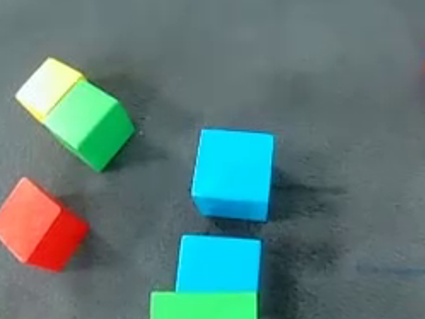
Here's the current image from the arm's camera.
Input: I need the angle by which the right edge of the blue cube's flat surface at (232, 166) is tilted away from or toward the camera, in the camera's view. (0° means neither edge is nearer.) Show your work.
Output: Normal (right, down, forward): x=-0.12, y=-0.41, z=-0.91
Result: Toward the camera by 4 degrees
